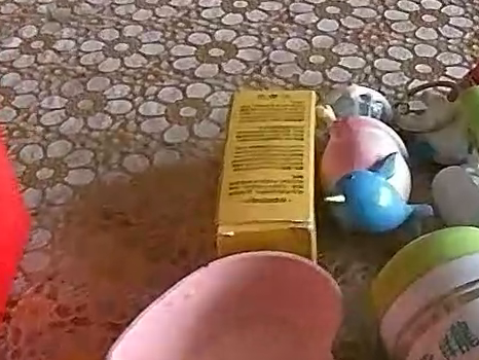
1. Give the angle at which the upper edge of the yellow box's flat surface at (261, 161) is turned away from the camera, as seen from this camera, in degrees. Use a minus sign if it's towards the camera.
49
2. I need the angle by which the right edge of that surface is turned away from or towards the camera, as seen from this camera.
Towards the camera by 6 degrees
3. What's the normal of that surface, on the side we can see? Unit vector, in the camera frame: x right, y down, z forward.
x=-0.10, y=-0.73, z=-0.67
